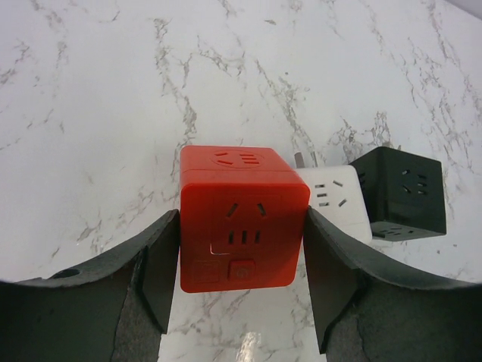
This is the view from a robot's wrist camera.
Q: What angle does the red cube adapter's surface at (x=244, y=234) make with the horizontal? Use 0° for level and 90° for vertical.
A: 38 deg
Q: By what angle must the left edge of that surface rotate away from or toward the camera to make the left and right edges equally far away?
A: Turn it 13 deg away from the camera
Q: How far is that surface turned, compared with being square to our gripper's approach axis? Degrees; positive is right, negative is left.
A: 13
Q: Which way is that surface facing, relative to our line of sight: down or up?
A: Down
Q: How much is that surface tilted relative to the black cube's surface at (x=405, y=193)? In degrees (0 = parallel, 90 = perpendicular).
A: 38 deg
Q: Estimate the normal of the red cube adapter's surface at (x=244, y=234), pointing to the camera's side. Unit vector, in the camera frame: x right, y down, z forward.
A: [0.18, 0.36, -0.91]
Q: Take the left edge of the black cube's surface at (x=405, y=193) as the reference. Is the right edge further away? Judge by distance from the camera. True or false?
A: True
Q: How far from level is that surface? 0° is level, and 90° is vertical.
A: 0 deg
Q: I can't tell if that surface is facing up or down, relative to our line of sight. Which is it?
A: Up
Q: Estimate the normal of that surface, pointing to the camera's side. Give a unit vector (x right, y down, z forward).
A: [0.23, -0.28, -0.93]
